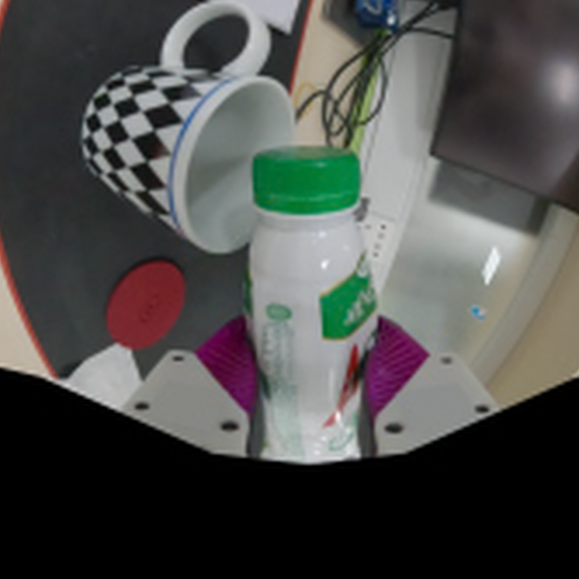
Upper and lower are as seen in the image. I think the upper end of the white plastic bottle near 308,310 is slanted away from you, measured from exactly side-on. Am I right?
no
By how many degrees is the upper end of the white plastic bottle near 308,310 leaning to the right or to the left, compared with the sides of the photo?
2° left
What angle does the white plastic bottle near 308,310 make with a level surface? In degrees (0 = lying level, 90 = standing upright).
17°
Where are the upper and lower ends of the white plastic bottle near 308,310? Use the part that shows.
303,150 and 314,462
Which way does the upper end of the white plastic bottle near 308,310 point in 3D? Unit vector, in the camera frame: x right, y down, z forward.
(-0.04, -0.90, -0.43)
